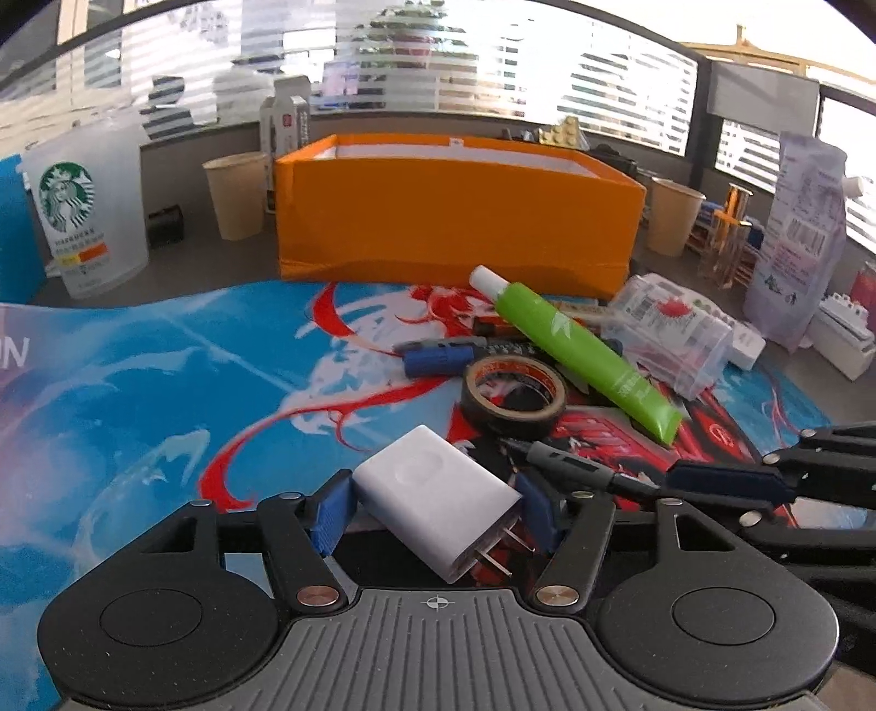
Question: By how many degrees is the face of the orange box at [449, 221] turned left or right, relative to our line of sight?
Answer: right by 1°

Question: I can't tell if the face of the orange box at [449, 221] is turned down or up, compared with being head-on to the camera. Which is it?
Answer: down

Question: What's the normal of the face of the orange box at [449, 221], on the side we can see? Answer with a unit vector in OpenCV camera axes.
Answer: [-0.01, 0.59, -0.81]

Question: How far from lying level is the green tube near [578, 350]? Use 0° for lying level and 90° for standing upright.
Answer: 12°

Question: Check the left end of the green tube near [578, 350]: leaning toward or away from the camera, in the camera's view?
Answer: away

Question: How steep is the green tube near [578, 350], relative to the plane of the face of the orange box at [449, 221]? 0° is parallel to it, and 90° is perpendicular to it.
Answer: 42°

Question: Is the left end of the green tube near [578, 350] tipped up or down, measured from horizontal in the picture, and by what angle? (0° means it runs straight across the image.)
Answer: up by 38°

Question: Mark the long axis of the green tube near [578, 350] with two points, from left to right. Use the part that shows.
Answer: [472, 273] and [679, 433]

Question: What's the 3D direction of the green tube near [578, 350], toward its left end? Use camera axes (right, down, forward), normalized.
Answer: [-0.70, -0.59, 0.40]

